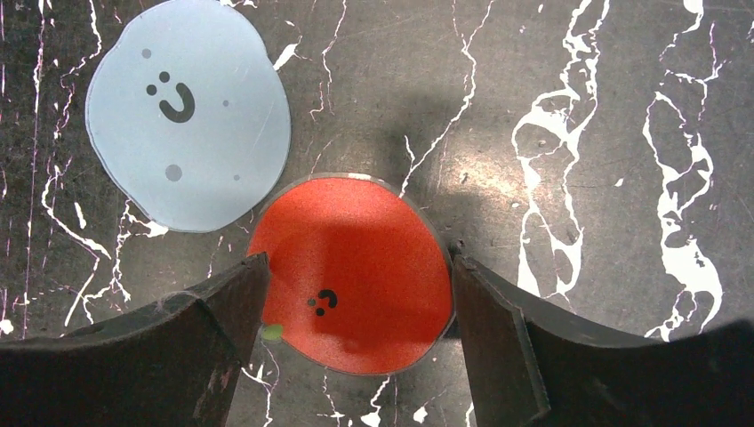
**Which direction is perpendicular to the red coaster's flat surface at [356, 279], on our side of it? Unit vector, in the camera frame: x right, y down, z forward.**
[-0.09, 0.15, -0.99]

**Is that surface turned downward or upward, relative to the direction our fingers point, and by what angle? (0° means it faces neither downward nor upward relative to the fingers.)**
up by 41°

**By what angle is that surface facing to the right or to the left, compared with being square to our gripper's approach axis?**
left by 7°

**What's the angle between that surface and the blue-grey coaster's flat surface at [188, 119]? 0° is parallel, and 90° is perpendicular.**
2°

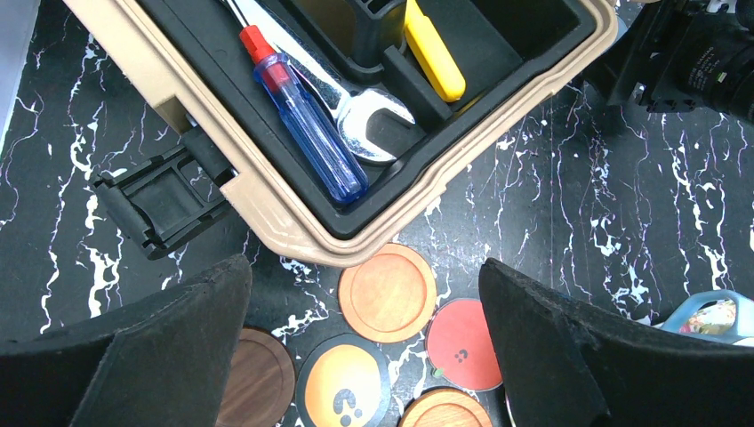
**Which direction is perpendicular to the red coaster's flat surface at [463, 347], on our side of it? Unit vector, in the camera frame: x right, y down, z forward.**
[0.16, -0.18, -0.97]

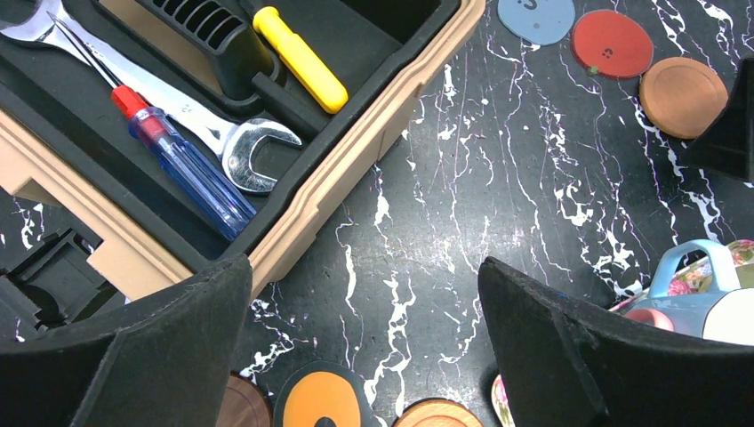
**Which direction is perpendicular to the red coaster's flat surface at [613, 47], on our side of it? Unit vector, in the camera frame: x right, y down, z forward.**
[0.05, -0.22, -0.97]

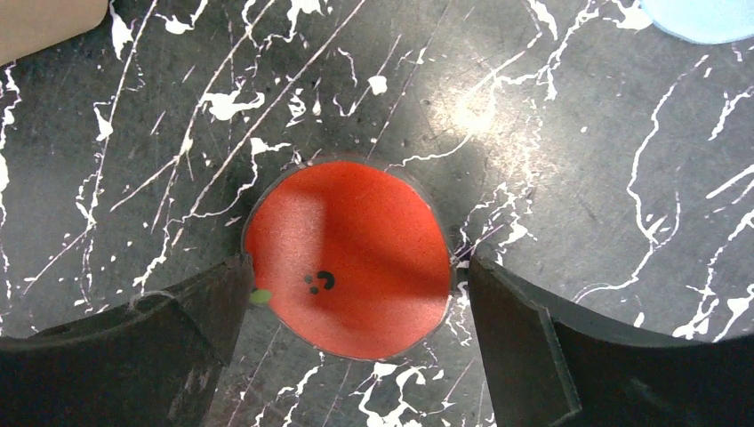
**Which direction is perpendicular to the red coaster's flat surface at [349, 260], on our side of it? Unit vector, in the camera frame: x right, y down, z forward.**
[-0.02, 0.28, -0.96]

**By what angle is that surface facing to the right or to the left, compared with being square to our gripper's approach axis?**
left by 2°

